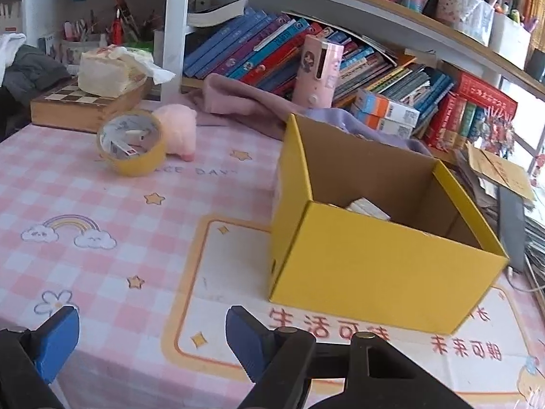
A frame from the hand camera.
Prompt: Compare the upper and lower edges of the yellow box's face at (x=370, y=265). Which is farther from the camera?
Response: Lower.

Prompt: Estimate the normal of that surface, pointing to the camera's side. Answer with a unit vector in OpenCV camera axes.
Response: (-0.01, 0.55, -0.83)

